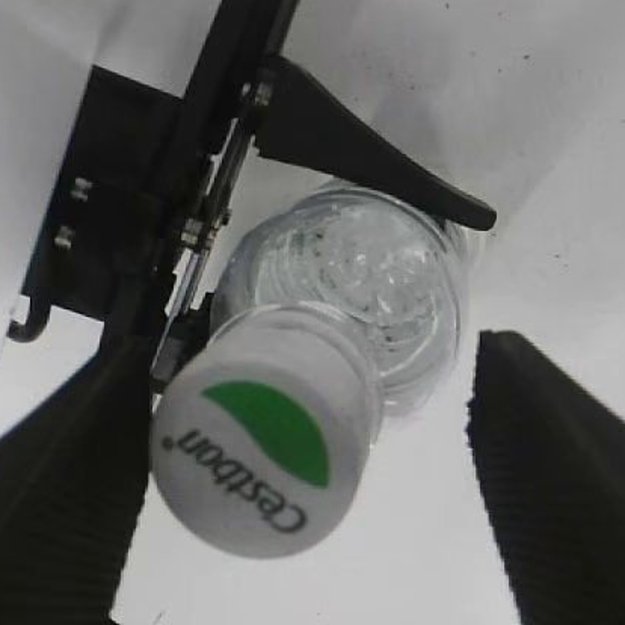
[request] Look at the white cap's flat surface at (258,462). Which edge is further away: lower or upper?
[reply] Lower
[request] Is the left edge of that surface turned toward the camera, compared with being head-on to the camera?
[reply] No
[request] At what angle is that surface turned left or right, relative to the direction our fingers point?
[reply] Left by 14 degrees
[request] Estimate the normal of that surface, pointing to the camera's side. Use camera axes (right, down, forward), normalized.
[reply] x=-0.21, y=0.23, z=-0.95
